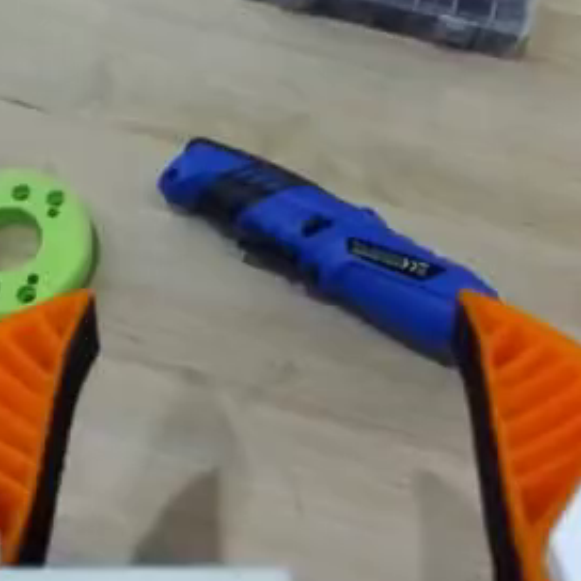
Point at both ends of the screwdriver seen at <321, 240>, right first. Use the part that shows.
<477, 326> and <170, 156>
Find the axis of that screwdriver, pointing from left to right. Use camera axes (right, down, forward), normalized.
(0.86, 0.49, -0.11)
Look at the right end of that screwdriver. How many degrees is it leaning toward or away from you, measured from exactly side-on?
7° toward me
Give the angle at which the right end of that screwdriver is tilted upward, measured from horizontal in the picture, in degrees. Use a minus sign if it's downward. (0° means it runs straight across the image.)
-29
